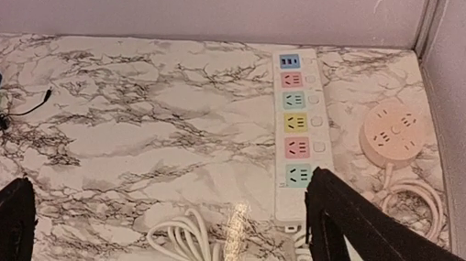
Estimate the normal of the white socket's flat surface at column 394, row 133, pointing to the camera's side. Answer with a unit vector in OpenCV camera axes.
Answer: (-0.08, -0.55, -0.83)
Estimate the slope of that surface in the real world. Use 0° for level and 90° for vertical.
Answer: 1°
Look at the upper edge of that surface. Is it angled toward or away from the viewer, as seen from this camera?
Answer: away from the viewer
